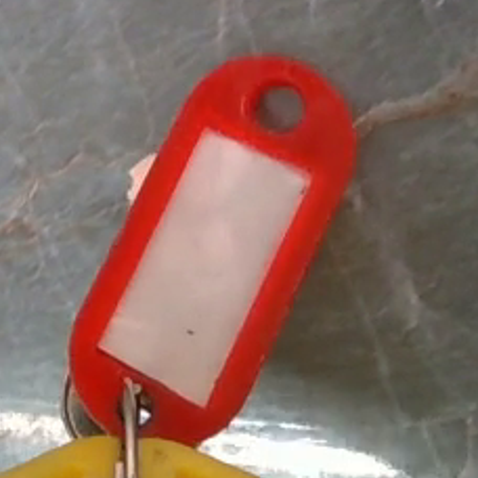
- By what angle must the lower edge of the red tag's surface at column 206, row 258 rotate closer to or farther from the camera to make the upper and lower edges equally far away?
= turn it 5 degrees closer to the camera
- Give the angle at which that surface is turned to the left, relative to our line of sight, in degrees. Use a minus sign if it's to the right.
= 6
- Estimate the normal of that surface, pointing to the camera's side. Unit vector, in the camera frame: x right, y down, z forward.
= x=-0.06, y=0.06, z=-1.00
